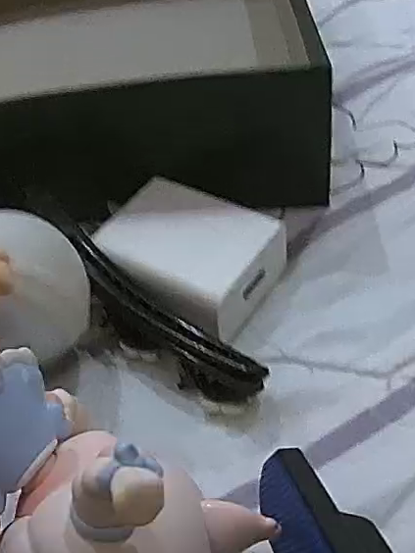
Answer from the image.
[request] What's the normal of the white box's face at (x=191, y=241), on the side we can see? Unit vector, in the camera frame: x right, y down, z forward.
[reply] (-0.08, -0.67, -0.73)
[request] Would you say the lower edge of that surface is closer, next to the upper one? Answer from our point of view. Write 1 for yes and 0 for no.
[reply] 1
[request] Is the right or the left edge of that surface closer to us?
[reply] the right edge
